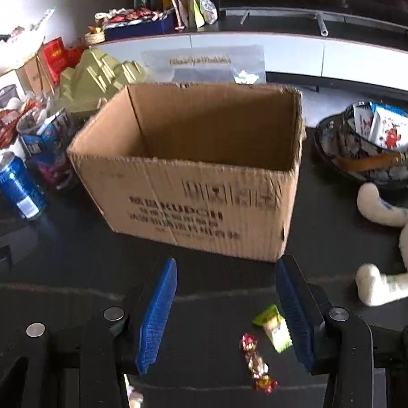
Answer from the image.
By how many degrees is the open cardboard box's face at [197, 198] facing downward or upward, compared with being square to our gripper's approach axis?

35° downward

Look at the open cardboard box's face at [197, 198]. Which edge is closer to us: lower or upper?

the upper edge

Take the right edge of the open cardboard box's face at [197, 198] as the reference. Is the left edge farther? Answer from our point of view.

yes

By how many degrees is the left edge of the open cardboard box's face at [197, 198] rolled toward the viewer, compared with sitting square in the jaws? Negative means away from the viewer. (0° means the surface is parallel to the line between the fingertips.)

-14

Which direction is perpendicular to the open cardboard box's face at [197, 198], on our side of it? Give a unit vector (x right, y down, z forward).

x=-0.29, y=0.77, z=-0.56

